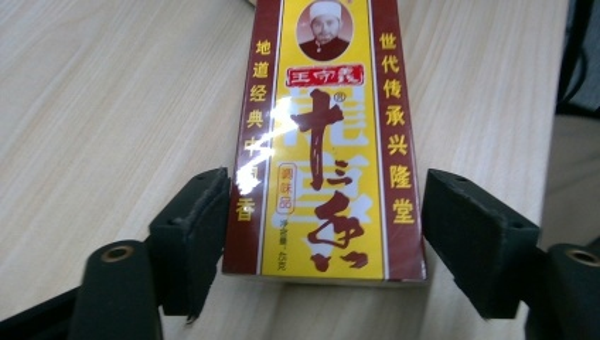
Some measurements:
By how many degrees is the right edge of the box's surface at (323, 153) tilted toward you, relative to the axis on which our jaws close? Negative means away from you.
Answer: 7
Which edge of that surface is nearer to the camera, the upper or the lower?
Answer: the lower edge
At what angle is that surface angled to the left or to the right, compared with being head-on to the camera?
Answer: 3° to the left
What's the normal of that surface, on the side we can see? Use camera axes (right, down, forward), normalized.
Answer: [-0.12, -0.36, -0.92]
